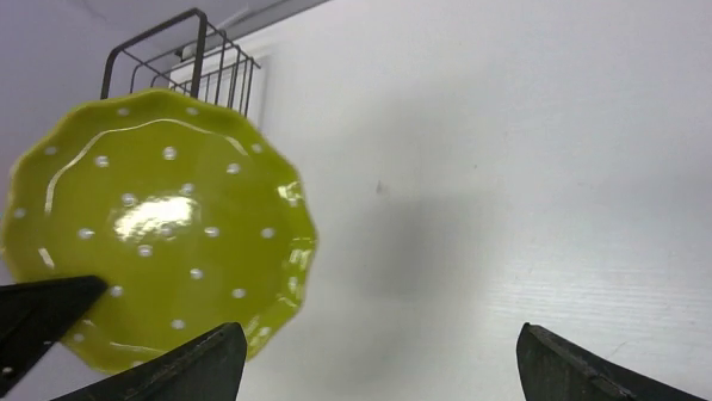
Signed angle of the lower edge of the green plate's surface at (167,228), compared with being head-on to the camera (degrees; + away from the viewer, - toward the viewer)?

6

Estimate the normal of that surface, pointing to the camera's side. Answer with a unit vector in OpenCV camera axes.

[0.17, 0.04, -0.98]

